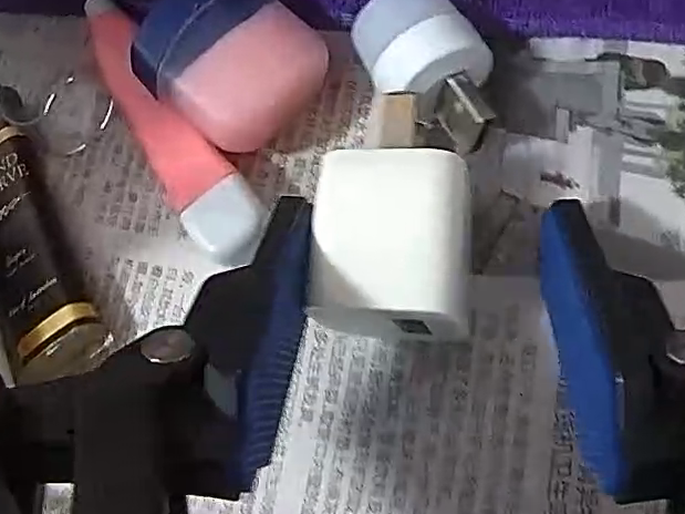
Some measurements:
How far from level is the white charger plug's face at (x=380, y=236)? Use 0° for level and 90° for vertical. 3 degrees
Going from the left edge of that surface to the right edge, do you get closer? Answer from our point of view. yes
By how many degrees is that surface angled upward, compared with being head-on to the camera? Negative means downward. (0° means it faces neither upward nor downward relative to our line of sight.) 15
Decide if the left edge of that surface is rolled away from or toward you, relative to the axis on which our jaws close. away
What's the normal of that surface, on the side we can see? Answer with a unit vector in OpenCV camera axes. [-0.27, -0.23, -0.93]
